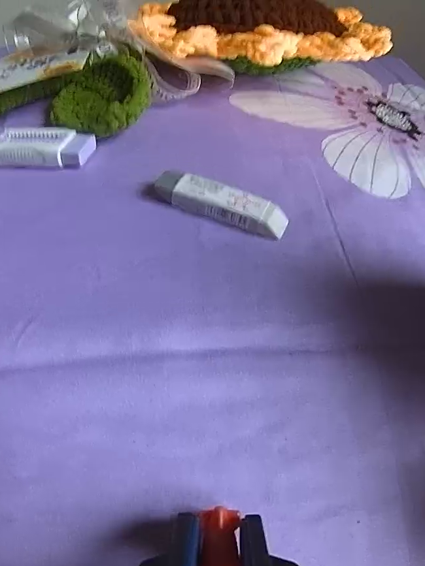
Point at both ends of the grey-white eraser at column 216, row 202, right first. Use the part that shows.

column 285, row 229 and column 145, row 180

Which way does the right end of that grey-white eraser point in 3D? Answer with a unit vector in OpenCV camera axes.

x=0.92, y=0.37, z=-0.13

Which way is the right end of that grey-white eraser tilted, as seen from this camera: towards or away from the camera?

towards

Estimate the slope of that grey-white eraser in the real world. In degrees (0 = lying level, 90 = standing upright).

2°

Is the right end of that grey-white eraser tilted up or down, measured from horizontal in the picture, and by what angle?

down by 19°

